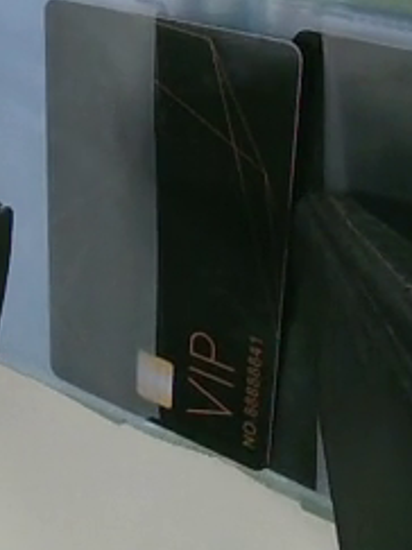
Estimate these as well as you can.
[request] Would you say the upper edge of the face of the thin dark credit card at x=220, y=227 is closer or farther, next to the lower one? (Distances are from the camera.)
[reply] closer
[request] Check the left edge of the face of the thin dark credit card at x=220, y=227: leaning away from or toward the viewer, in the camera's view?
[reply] away
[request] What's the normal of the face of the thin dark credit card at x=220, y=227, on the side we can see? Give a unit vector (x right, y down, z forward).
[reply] (-0.53, 0.38, -0.76)
